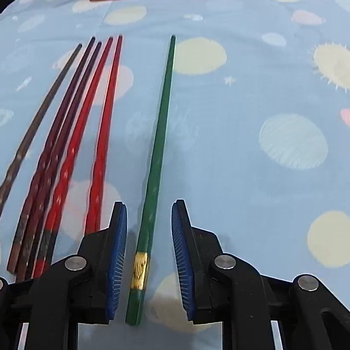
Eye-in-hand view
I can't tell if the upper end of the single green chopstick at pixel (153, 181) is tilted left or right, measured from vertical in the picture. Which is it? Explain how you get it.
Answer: Ends: upper (173, 35); lower (132, 325)
Result: Right
